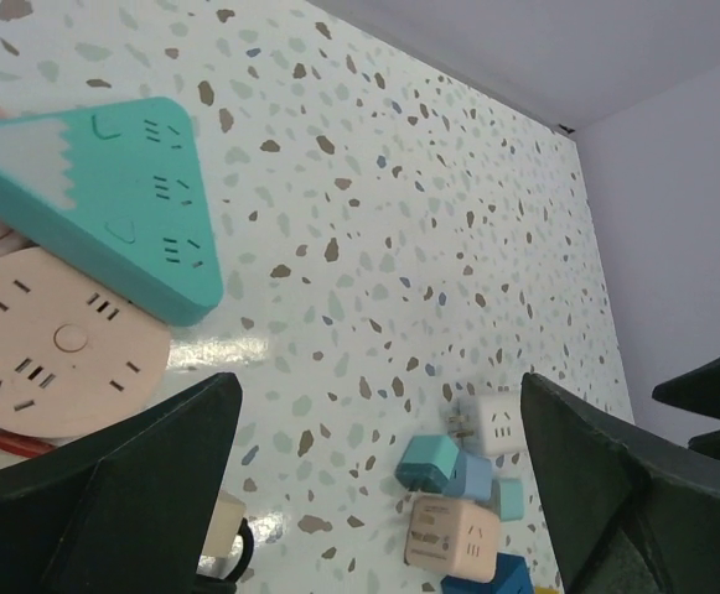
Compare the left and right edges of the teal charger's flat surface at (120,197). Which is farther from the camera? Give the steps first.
Normal (right, down, forward): (0.70, -0.39, -0.59)
Result: The right edge.
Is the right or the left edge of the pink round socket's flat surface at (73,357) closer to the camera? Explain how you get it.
Normal (right, down, forward): (0.66, -0.22, -0.72)
Result: The left edge.
